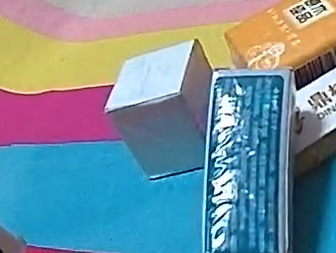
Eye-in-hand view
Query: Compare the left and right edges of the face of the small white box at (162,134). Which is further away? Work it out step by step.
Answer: Normal (right, down, forward): (-0.21, 0.69, -0.69)
Result: Left.
